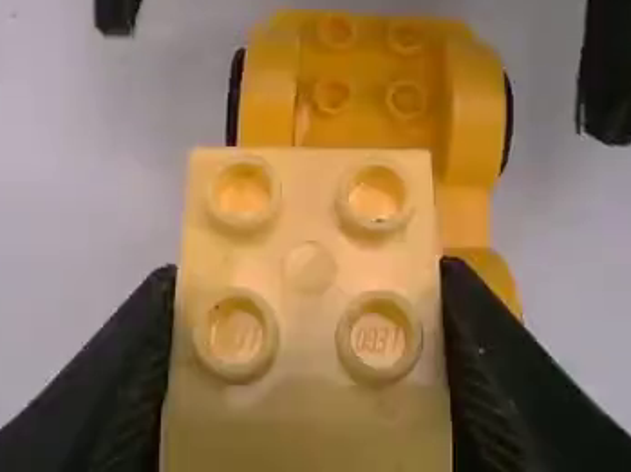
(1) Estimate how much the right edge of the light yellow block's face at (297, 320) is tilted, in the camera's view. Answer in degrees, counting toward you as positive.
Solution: 1
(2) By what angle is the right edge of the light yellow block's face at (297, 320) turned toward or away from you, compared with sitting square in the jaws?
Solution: 0 deg
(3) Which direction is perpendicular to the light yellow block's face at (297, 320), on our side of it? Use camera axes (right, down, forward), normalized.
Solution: x=0.01, y=-0.21, z=-0.98
